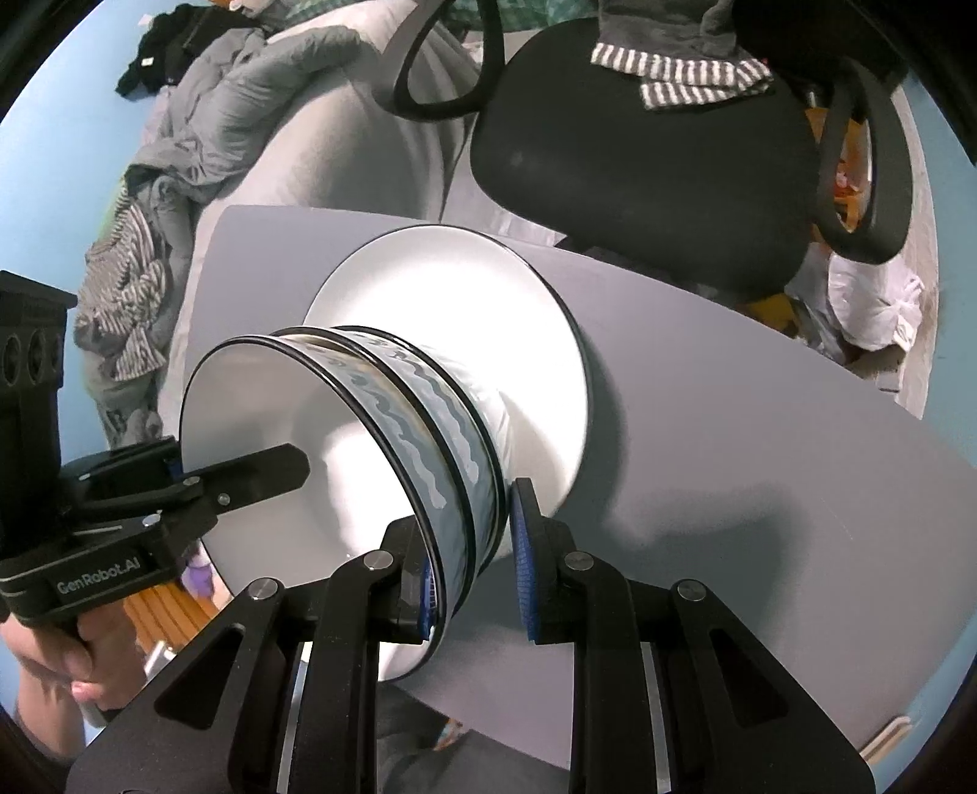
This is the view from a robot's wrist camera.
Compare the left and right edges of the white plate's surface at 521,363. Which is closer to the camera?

The right edge

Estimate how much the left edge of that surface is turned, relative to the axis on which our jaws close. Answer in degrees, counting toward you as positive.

-30

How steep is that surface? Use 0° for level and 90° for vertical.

7°

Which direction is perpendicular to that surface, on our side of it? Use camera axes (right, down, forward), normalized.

(-0.47, 0.10, -0.88)

